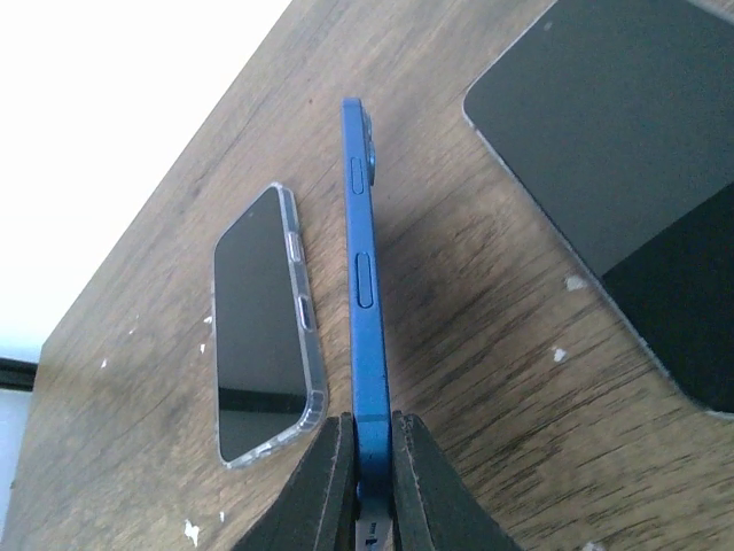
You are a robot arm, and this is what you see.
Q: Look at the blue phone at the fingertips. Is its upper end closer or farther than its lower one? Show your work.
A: Ends: upper (x=354, y=98); lower (x=379, y=550)
Axis, lower to upper (right, down, forward): [-0.05, -0.78, 0.62]
Result: Farther.
